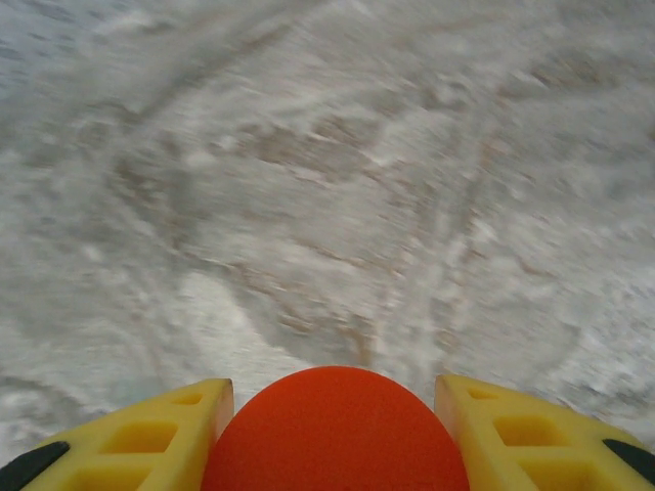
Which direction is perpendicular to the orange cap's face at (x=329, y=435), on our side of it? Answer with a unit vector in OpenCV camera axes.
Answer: (-0.05, -0.61, -0.79)
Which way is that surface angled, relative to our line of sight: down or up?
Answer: Up
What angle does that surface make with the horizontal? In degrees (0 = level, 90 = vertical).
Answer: 38 degrees
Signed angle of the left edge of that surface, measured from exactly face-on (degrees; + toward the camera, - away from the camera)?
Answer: -3
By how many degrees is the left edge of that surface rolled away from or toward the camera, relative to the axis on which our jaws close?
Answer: Away by 2 degrees
